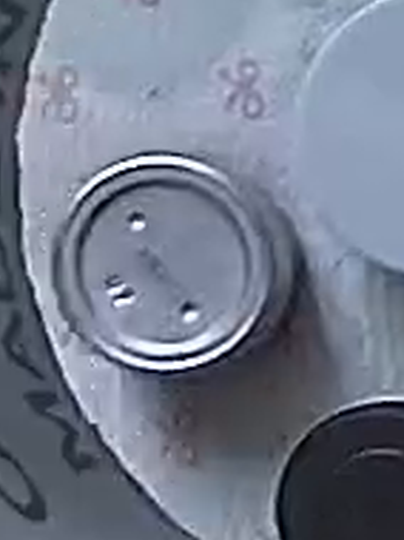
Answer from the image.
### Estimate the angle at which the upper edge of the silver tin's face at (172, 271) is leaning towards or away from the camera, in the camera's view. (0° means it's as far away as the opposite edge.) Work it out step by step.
Normal (right, down, forward): [-0.20, 0.01, -0.98]
Result: 1° towards the camera

